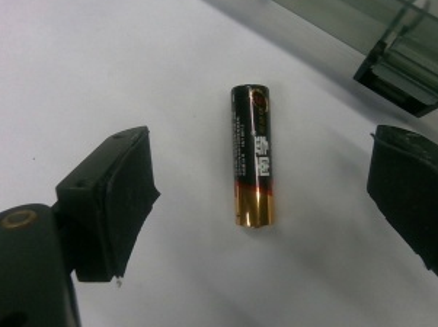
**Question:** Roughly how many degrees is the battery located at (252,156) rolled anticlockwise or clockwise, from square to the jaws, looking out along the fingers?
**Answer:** 2° anticlockwise.

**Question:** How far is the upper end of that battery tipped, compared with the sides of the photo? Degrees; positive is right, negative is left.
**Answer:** -2

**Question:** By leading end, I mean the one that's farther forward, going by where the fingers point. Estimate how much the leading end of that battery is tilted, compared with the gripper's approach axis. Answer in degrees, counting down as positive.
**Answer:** -71

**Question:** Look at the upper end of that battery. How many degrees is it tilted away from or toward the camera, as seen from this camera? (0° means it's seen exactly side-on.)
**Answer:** 1° away.

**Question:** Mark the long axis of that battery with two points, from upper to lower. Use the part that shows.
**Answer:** (249,84) and (254,227)

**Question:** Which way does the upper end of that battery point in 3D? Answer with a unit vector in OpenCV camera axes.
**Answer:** x=-0.03, y=-1.00, z=-0.01

